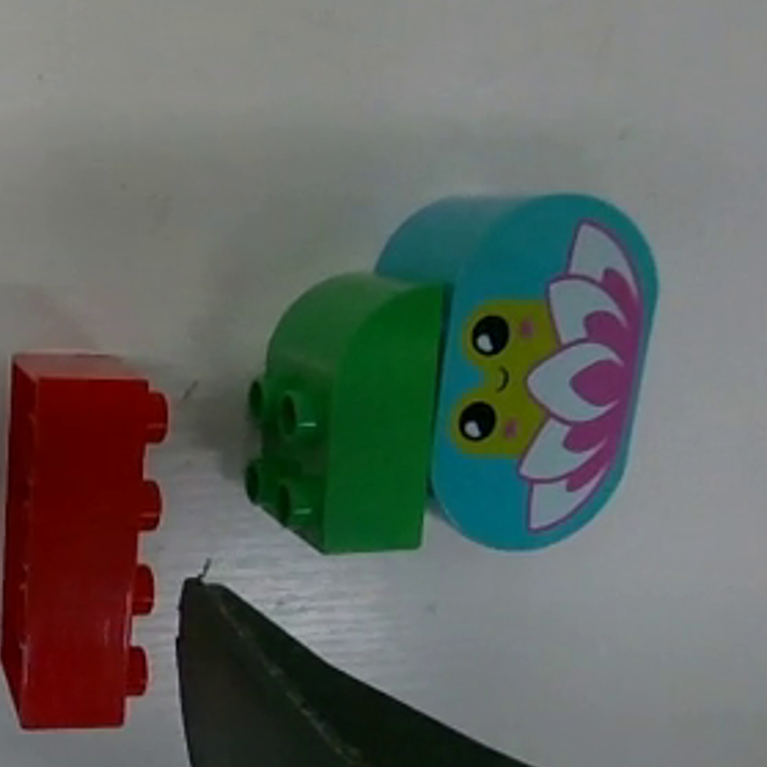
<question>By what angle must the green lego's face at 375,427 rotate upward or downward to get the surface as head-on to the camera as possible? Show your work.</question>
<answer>Normal (right, down, forward): [0.43, 0.16, -0.89]
Result: Turn it 12 degrees upward.</answer>
